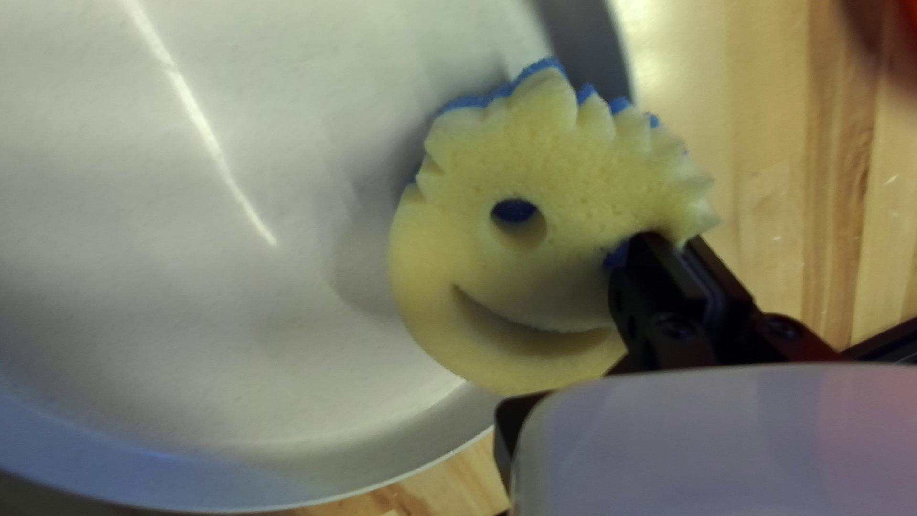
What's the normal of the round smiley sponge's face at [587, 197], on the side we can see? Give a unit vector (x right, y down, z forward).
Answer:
[-0.18, 0.49, -0.85]
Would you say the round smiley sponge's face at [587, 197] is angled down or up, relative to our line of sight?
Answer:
Down
